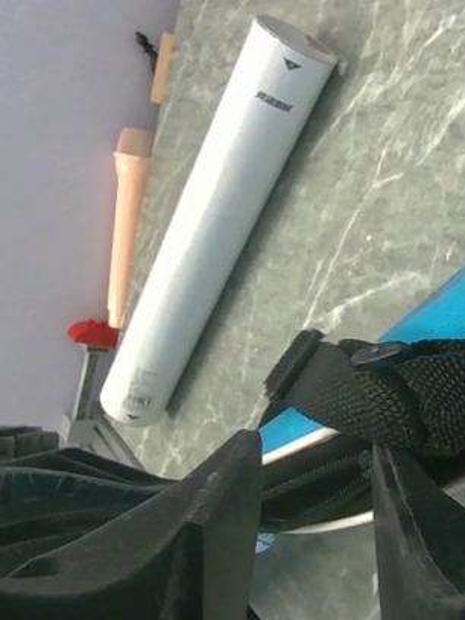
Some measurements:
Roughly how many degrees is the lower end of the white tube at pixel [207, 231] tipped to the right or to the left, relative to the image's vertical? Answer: left by 23 degrees
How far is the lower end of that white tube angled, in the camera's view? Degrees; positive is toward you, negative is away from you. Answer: -33
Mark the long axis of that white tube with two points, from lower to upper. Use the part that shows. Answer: [125, 423] and [295, 28]
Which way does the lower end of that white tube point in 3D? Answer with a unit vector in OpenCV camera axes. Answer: [-0.37, 0.74, 0.57]
